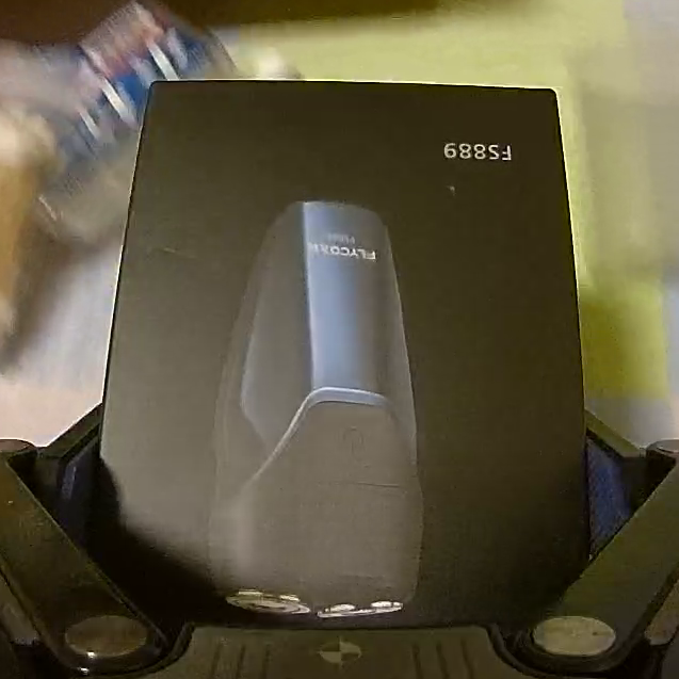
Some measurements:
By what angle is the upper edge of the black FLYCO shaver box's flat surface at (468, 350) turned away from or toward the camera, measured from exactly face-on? 16° away.
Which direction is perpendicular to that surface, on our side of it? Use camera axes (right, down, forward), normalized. x=-0.02, y=-0.29, z=-0.96
